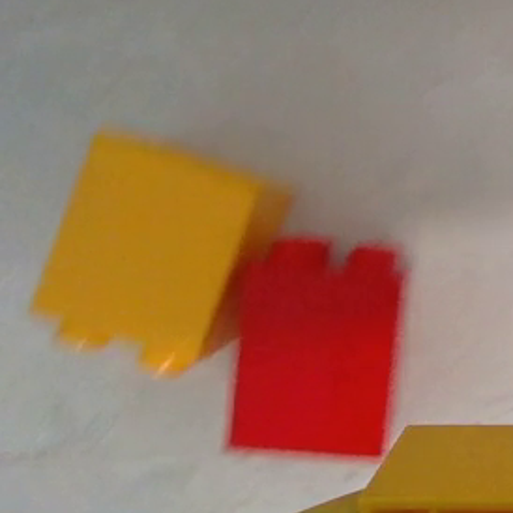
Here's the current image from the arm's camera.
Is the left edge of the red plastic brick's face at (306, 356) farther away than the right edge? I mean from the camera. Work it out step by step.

Normal (right, down, forward): [-0.25, 0.05, -0.97]
Result: Yes.

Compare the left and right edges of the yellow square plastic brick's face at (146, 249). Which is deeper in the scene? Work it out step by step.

Normal (right, down, forward): [-0.25, 0.06, -0.97]
Result: Left.

